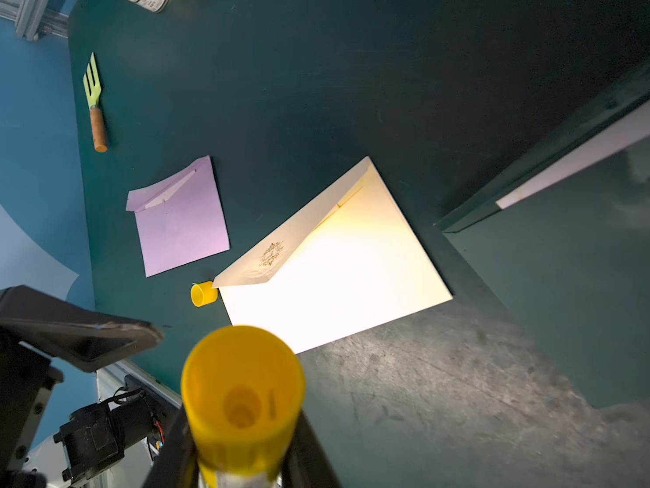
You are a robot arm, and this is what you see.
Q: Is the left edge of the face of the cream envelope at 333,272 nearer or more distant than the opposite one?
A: More distant
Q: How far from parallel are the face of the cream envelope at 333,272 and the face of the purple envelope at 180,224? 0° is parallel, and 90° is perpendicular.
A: 0°
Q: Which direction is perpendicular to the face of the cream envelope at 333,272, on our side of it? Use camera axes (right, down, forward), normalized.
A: x=-0.47, y=0.10, z=-0.88
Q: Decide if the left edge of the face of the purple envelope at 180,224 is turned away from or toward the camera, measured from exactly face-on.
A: Away
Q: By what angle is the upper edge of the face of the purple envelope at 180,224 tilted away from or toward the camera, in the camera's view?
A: Toward by 6°
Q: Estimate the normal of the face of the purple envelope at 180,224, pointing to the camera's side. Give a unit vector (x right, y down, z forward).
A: x=-0.47, y=0.10, z=-0.88
